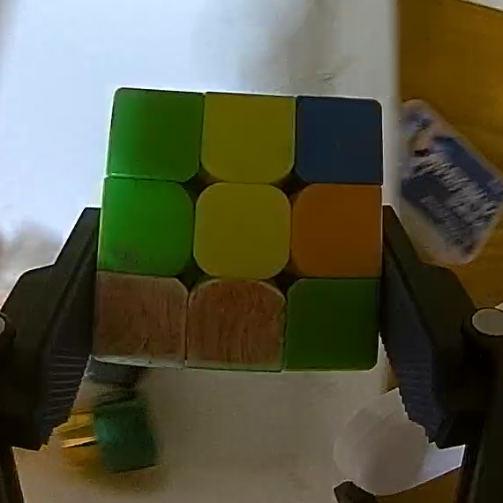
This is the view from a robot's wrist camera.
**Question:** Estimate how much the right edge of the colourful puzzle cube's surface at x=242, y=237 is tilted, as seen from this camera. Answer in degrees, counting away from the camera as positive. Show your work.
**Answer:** Normal (right, down, forward): x=0.09, y=0.10, z=-0.99
Result: 4

